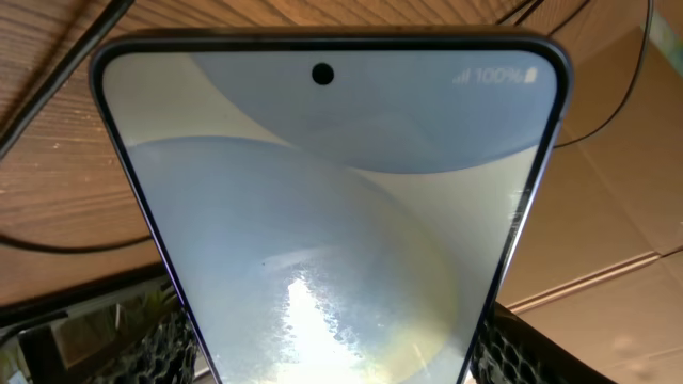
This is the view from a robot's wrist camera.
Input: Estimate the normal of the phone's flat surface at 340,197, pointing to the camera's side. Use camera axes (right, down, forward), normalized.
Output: (-0.03, 0.53, -0.85)
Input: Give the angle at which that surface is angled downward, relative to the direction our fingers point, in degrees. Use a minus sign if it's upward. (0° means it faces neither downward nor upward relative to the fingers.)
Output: 6
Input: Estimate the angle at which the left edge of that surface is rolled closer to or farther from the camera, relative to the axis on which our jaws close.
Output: 1° farther
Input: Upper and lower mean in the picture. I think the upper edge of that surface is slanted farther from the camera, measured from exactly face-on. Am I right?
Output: nope
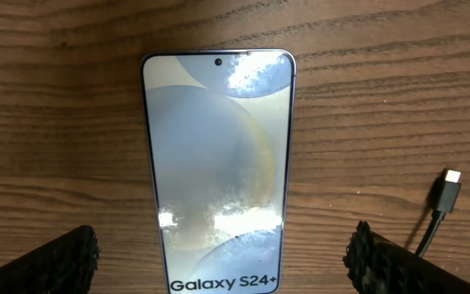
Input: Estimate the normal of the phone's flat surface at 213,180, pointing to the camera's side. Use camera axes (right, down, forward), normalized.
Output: (0.09, 0.34, -0.94)
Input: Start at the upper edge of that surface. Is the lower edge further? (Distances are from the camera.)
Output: yep
